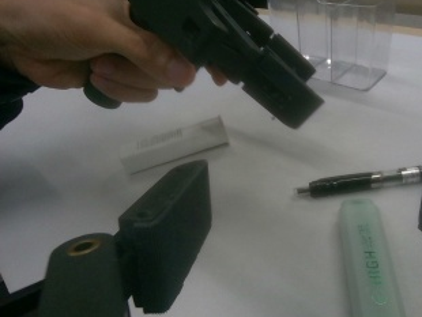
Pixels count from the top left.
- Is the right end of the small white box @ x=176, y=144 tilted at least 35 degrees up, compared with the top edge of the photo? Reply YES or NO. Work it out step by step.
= Ends: right x=225, y=129; left x=121, y=162
Result: NO
